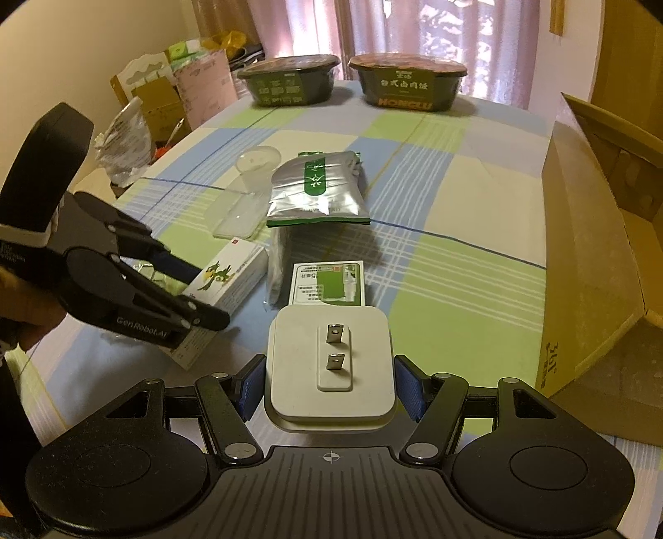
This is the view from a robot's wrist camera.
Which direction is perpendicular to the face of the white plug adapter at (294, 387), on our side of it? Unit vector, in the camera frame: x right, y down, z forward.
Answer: [0.06, -0.61, -0.79]
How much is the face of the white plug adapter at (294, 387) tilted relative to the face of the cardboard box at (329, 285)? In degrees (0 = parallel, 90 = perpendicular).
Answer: 10 deg
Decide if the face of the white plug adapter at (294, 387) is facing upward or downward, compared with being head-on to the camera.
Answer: upward
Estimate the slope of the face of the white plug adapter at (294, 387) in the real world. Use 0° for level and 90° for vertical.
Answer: 10 deg
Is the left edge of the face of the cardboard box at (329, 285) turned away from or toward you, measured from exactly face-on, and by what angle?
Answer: away from me by 8 deg
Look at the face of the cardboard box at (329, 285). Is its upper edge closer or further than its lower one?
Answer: further
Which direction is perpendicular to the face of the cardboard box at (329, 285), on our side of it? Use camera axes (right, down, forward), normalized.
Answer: [-0.10, -0.65, -0.75]
